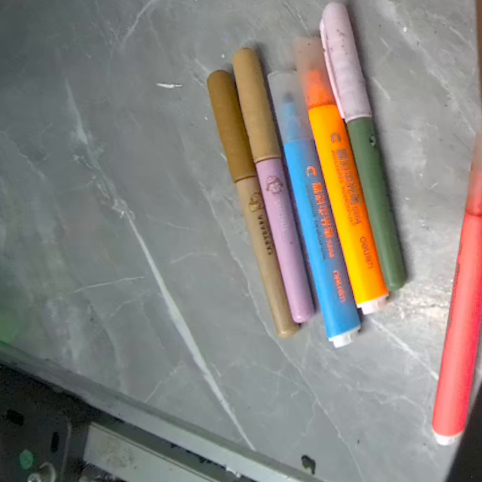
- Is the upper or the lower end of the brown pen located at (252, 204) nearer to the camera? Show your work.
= Ends: upper (217, 70); lower (287, 337)
Axis, lower to upper (right, down, forward): [-0.27, -0.96, 0.11]
Result: The lower end.
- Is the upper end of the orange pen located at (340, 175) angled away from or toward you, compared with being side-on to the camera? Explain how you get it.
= Ends: upper (302, 37); lower (377, 309)
Axis, lower to upper (right, down, forward): [-0.26, -0.96, 0.12]
Result: Away from me.
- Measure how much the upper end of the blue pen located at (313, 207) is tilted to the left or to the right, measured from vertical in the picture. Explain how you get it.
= Ends: upper (280, 70); lower (346, 344)
Result: To the left by 14°.
